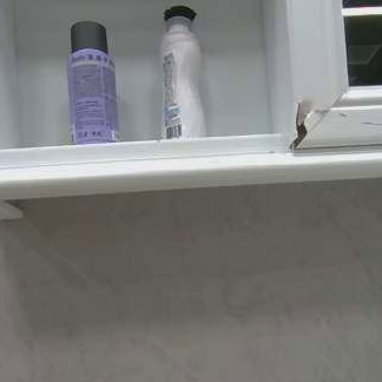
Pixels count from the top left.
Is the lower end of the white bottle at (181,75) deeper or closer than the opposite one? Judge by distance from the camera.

Closer

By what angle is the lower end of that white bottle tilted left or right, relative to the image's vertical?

4 deg right

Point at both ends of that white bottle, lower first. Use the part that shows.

(185,137) and (176,6)

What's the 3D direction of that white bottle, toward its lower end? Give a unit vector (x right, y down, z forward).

x=0.07, y=0.97, z=-0.25

